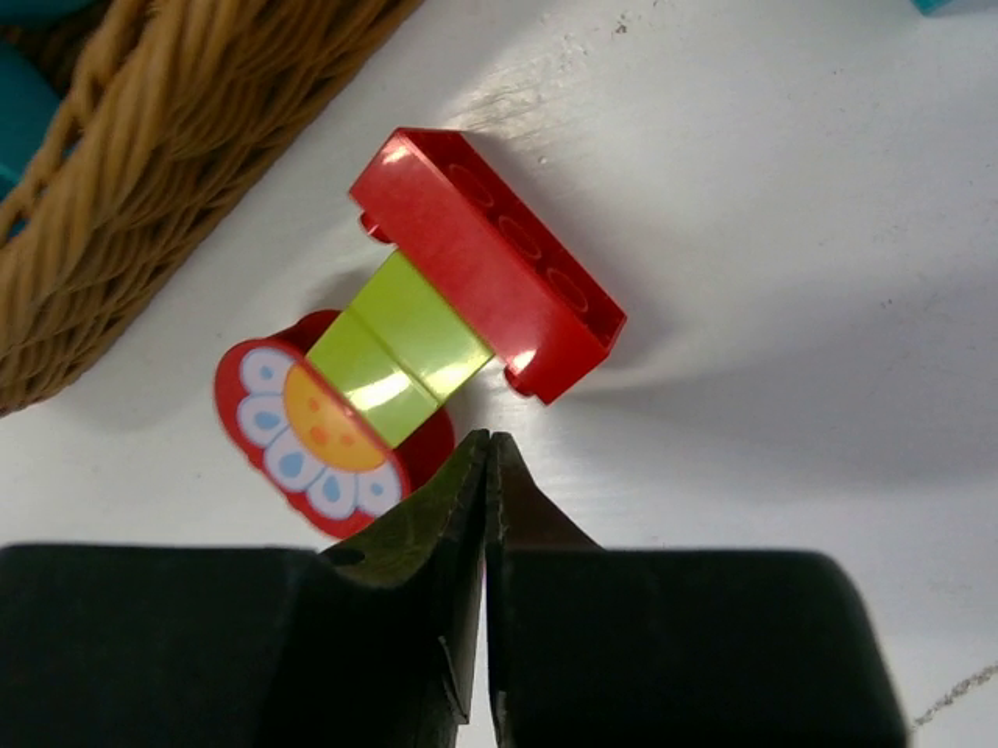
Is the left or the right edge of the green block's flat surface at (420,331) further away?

Left

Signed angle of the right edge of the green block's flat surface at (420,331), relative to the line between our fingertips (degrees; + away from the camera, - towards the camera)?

-14

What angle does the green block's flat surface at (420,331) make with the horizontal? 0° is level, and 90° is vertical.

2°

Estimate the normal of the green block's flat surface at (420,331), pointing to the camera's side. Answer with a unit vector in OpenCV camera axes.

[-0.27, 0.33, -0.90]

